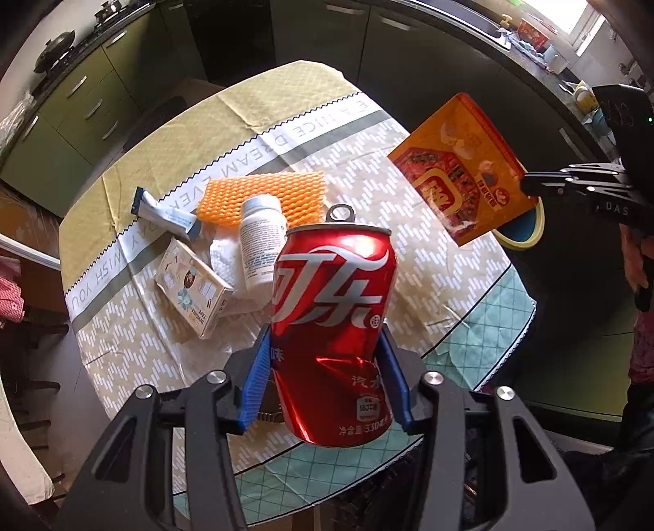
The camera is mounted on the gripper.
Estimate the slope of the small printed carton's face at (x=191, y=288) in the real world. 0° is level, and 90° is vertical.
21 degrees.
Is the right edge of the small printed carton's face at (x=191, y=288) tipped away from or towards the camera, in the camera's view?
Towards the camera.
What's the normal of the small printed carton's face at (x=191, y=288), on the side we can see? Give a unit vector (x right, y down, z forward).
x=-0.31, y=-0.21, z=-0.93
